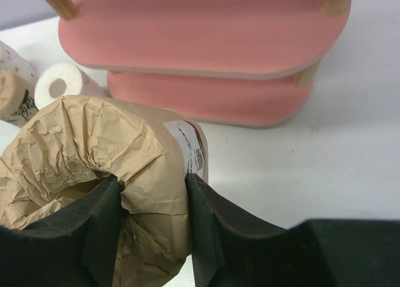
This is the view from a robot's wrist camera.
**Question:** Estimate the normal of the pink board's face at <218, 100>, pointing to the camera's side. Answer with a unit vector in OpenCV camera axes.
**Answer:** x=-0.16, y=-0.25, z=-0.96

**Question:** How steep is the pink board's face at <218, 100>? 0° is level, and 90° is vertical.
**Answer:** 0°

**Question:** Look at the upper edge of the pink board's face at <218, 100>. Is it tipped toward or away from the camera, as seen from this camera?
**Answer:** away from the camera

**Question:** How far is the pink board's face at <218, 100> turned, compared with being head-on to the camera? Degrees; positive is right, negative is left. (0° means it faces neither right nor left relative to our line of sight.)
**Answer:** -6

